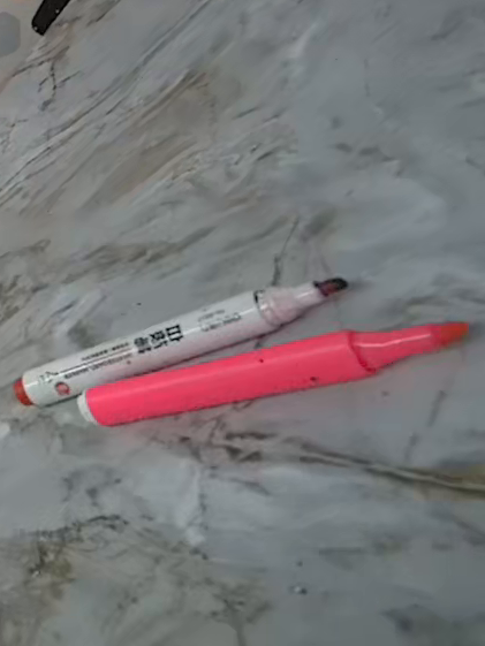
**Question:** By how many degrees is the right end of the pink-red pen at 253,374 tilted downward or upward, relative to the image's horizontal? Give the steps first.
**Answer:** Ends: right 467,327; left 82,413
Result: 13 deg up

